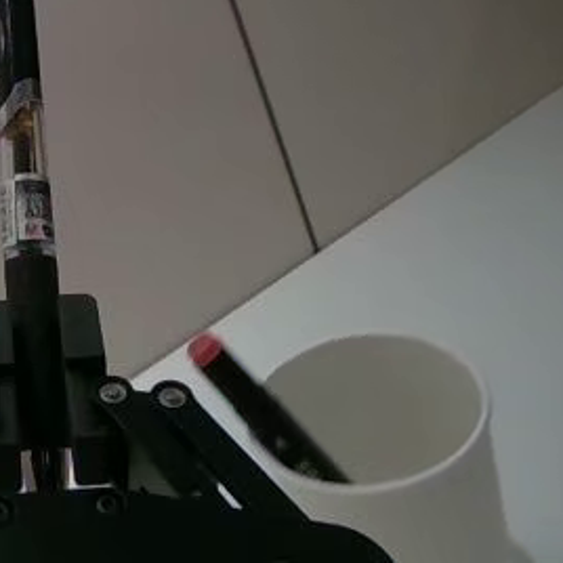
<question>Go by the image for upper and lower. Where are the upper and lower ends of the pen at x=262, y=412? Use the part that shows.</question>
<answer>x=194, y=339 and x=337, y=492</answer>
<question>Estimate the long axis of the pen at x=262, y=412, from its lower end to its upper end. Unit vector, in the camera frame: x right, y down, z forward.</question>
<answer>(-0.63, -0.68, -0.38)</answer>
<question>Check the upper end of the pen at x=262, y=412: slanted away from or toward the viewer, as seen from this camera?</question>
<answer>toward</answer>
